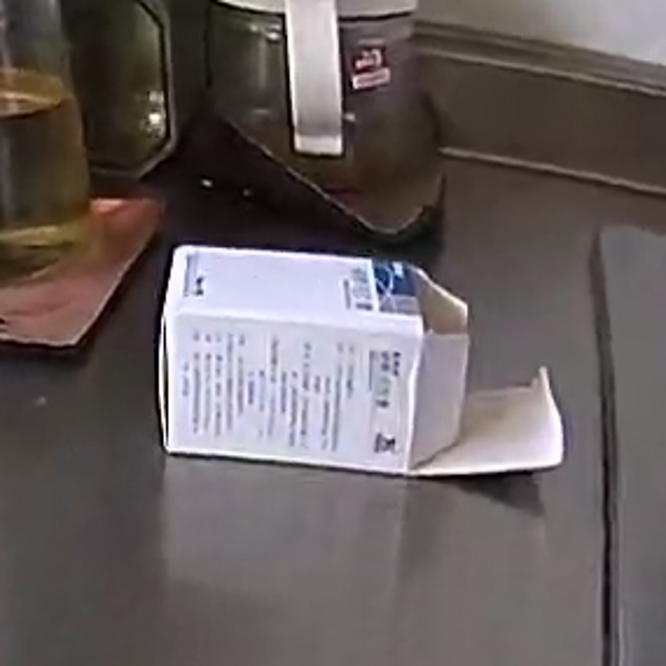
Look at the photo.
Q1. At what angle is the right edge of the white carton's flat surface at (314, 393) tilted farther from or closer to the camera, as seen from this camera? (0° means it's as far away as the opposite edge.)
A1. 0°.

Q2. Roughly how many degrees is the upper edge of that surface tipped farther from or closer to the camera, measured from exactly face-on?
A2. 28° closer.

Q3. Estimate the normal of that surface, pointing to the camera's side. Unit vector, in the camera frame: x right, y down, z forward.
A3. x=0.02, y=0.43, z=-0.90

